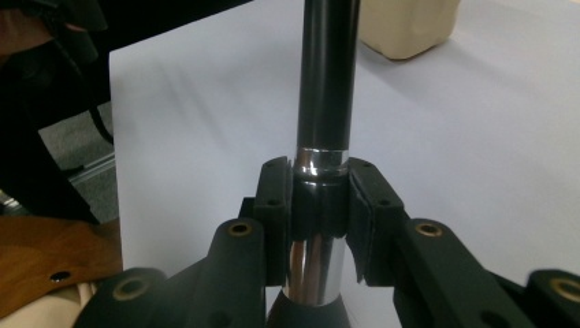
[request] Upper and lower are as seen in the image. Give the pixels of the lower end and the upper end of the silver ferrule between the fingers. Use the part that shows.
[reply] (311, 305) and (323, 149)
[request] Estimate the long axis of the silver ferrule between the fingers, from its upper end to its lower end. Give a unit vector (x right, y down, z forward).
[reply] (-0.05, 0.98, 0.20)
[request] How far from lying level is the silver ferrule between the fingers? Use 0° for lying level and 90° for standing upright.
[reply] 48°
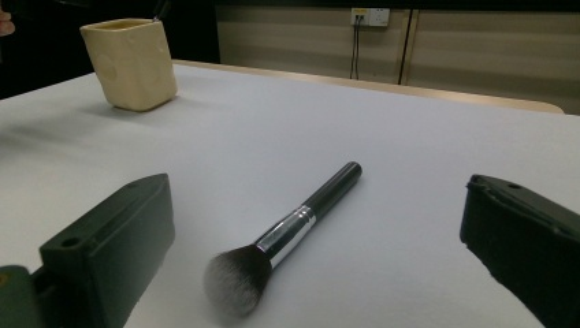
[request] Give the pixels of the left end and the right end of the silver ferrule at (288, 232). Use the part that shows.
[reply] (262, 254) and (312, 210)
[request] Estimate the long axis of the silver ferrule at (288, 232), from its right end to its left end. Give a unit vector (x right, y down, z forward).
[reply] (-0.63, 0.41, -0.67)
